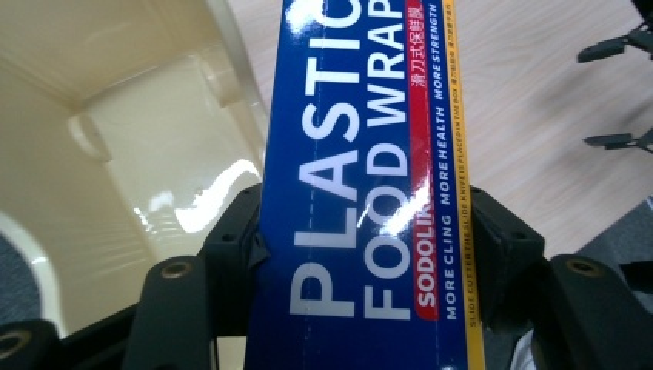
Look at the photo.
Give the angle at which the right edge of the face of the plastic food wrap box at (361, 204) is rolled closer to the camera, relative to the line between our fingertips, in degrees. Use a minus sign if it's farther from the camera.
0
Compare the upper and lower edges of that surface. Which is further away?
The upper edge.
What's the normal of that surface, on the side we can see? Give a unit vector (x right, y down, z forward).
(-0.01, -0.30, -0.96)
